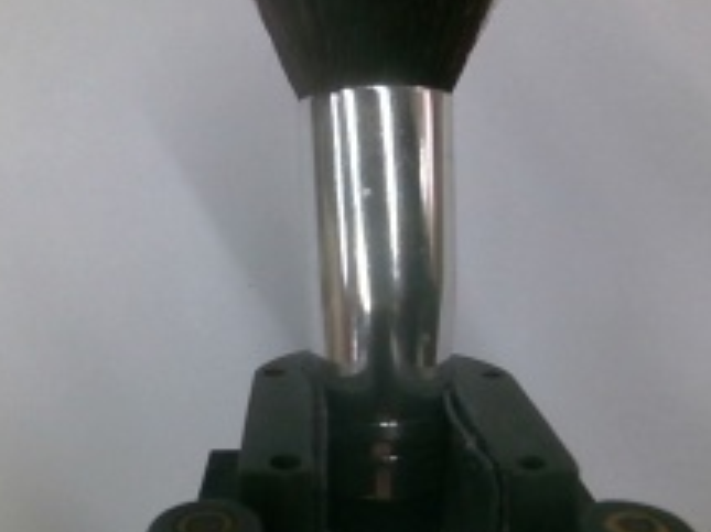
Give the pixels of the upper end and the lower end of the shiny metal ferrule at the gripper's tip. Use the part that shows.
(380, 86) and (384, 384)

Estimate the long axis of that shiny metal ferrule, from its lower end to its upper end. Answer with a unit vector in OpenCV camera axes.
(-0.03, -1.00, -0.09)

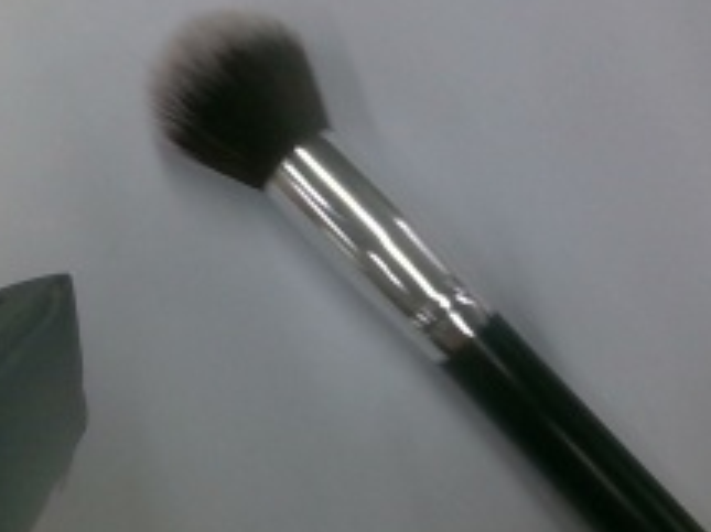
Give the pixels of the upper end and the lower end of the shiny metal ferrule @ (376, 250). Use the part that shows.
(287, 158) and (467, 342)

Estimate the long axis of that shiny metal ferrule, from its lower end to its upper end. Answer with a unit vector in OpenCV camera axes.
(-0.70, -0.72, 0.02)

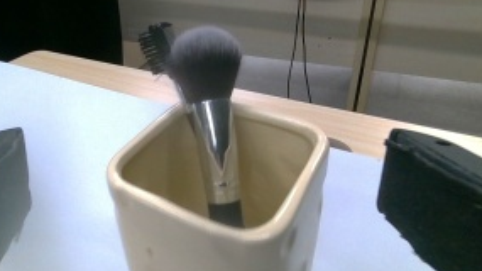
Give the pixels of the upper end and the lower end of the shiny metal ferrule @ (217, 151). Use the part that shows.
(208, 100) and (226, 202)

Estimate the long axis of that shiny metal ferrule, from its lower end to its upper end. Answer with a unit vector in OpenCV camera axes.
(-0.17, -0.98, -0.01)

